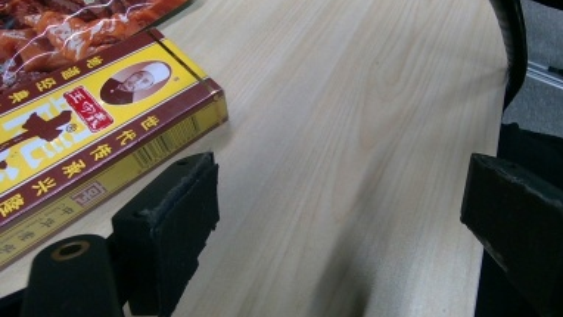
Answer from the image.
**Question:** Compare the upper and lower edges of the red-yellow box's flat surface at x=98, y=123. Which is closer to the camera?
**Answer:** The lower edge.

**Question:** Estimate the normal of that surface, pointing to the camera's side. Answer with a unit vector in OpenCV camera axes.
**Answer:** x=0.03, y=-0.48, z=-0.88

